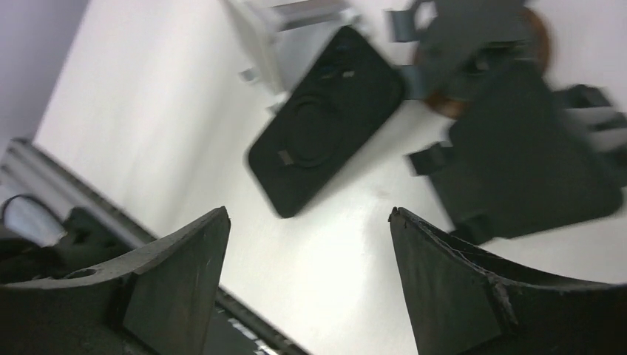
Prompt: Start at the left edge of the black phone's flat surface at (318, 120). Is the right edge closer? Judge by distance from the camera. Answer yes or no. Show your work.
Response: Normal (right, down, forward): [-0.61, 0.08, -0.79]
Result: yes

